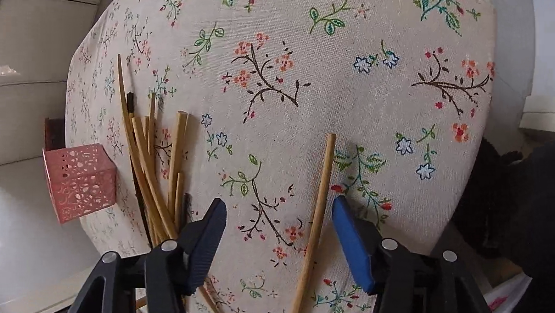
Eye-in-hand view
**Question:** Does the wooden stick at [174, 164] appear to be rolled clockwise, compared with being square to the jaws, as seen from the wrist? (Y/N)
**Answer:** Y

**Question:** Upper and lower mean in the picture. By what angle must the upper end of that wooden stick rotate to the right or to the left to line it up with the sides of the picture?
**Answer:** Turn it to the left by 8°.

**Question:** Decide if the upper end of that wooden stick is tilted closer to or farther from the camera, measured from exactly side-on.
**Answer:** Closer to the camera.

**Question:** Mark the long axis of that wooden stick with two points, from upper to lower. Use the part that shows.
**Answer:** [184, 111] and [169, 217]

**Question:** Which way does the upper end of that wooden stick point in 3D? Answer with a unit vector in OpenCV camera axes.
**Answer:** (0.30, -0.90, -0.30)

